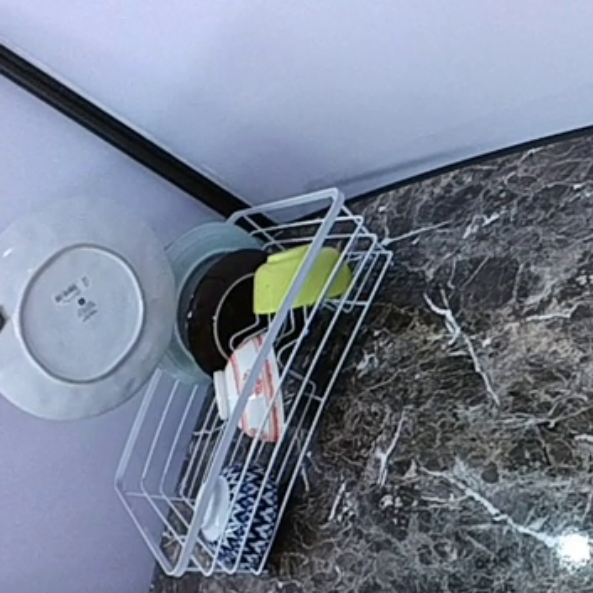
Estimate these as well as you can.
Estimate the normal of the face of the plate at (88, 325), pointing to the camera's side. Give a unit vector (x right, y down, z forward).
[0.52, 0.05, -0.85]

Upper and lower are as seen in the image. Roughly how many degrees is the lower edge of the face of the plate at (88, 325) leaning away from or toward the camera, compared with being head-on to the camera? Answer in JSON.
{"direction": "away", "degrees": 4}

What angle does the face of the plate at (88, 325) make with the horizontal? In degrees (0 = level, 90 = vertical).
86 degrees.

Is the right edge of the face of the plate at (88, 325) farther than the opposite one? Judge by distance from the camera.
Yes.

